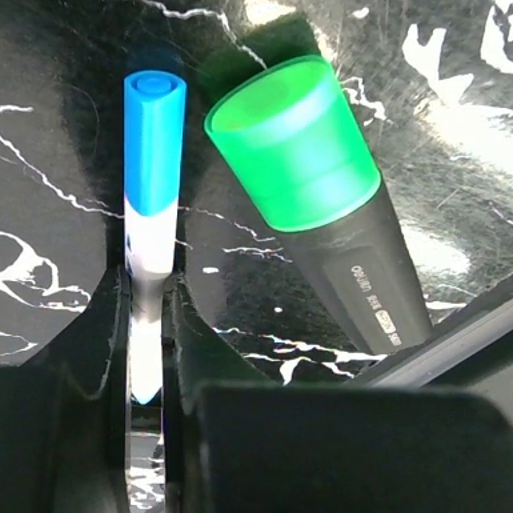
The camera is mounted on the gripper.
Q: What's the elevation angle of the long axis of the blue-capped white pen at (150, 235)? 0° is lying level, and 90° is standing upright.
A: 1 degree.
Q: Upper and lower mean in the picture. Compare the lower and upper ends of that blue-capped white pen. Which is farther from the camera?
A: Lower.
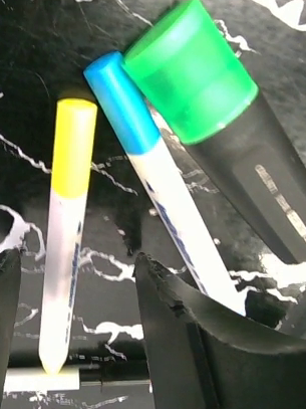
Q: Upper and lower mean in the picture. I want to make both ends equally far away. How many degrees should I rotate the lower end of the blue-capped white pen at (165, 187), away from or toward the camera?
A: Turn it toward the camera by 37 degrees.
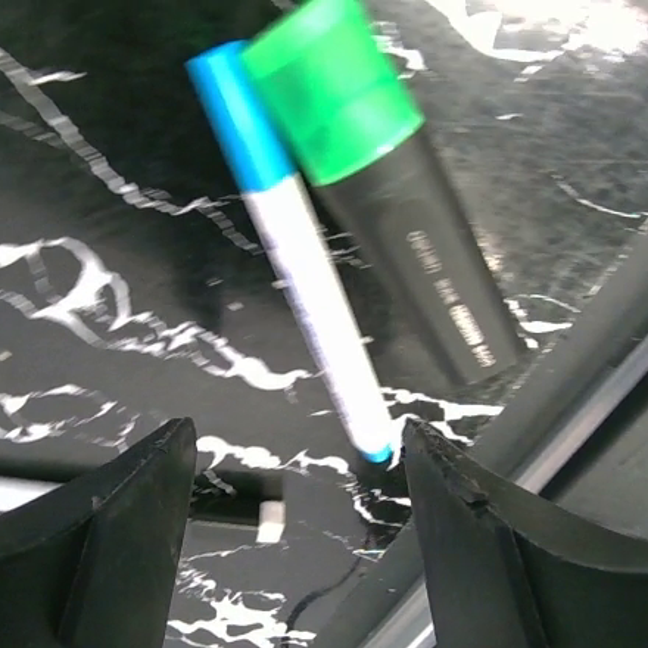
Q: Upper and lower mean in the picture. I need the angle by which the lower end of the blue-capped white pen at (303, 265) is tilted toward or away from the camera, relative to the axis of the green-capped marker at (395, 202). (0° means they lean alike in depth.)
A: Away by 2 degrees.
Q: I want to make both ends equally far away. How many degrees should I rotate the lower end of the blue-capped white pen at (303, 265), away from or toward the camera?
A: Turn it toward the camera by 28 degrees.
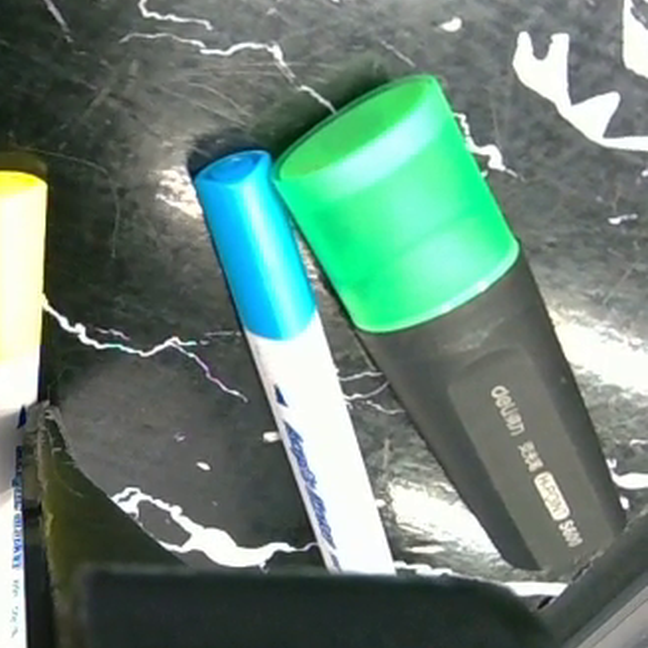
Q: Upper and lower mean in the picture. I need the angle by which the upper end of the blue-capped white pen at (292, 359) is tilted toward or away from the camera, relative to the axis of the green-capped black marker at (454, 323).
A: Away by 2 degrees.
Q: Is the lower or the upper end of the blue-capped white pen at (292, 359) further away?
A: Lower.
